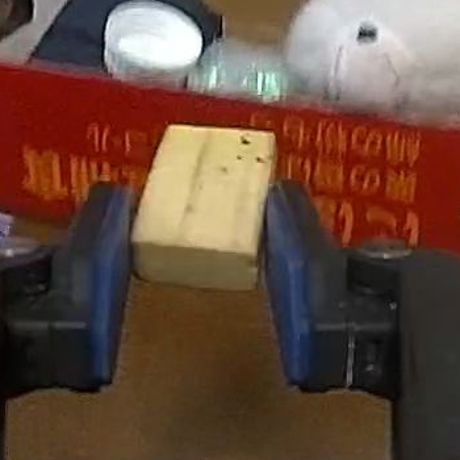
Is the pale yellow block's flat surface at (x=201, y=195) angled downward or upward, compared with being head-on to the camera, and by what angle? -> 45 degrees up
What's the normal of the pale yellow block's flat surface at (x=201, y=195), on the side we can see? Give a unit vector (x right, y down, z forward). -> [0.01, -0.68, -0.73]
